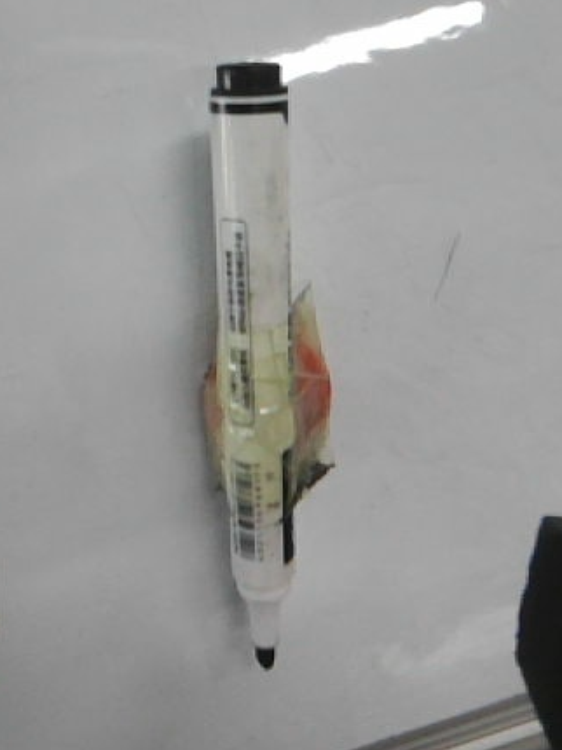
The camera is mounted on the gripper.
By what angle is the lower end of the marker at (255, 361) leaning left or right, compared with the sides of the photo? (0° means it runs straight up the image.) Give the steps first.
Ends: lower (265, 669); upper (245, 63)
Result: 2 degrees right
